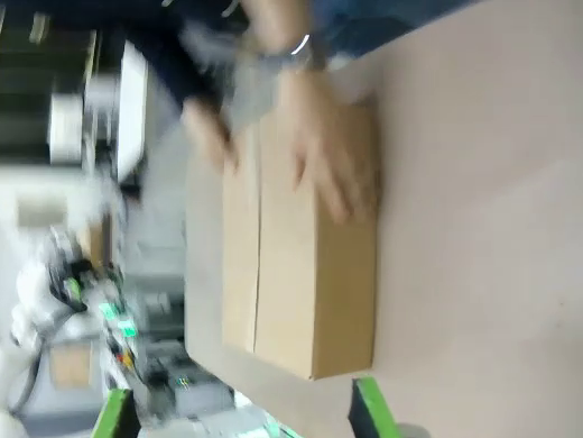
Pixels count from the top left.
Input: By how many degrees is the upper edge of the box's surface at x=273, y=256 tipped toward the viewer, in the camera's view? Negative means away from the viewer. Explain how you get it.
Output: Normal (right, down, forward): (-0.82, -0.05, -0.56)
Result: 0
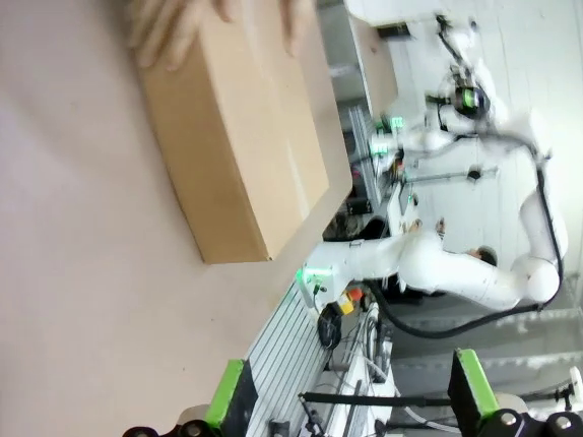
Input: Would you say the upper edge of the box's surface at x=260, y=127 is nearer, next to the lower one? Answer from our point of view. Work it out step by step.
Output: Normal (right, down, forward): (0.89, -0.09, -0.45)
Result: no
